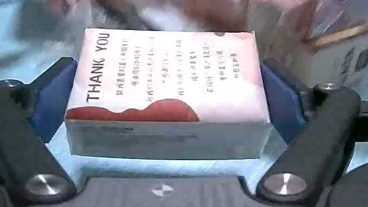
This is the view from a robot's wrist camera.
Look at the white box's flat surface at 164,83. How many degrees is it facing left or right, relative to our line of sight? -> 0 degrees.
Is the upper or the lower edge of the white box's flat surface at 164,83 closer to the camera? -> Lower.
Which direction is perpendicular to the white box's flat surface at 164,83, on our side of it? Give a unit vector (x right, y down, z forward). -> (0.03, -0.61, -0.79)
